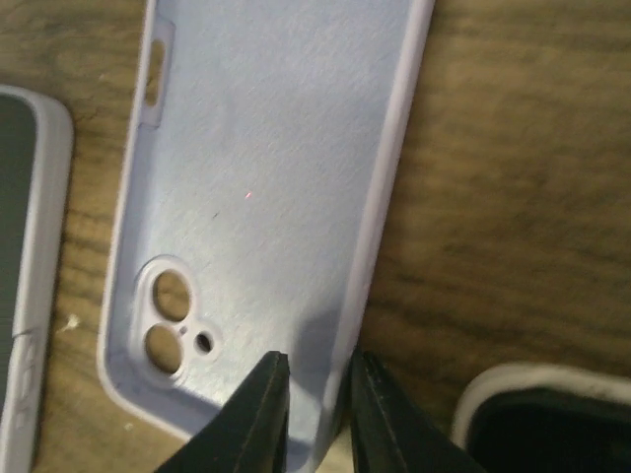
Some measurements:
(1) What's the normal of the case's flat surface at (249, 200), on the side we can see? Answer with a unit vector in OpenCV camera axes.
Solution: x=-0.37, y=0.02, z=-0.93
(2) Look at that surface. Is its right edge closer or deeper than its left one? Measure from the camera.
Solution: closer
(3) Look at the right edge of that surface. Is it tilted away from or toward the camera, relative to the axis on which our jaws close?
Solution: toward
